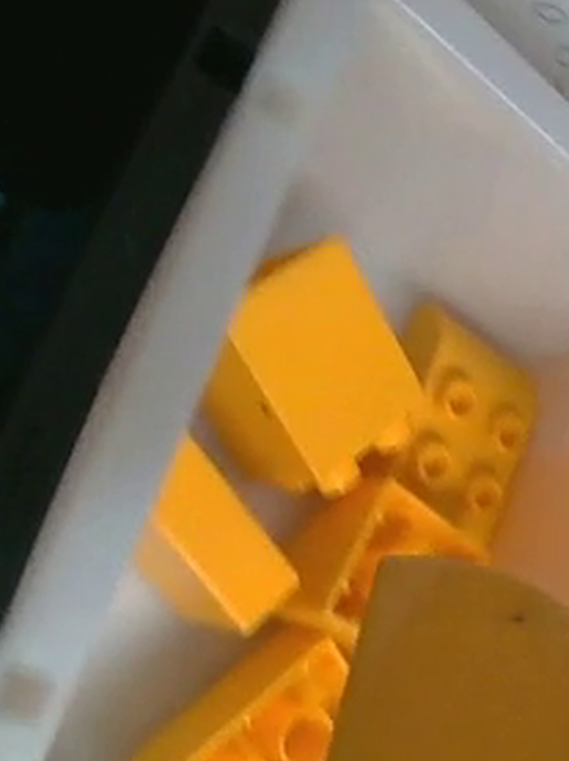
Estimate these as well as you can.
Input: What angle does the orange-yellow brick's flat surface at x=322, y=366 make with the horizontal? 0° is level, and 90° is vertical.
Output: 2 deg
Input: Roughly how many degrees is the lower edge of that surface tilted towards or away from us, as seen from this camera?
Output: 7 deg towards us
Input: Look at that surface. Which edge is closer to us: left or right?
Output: The left edge
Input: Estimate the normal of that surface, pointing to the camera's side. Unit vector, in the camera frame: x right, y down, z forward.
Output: x=0.49, y=-0.09, z=-0.87
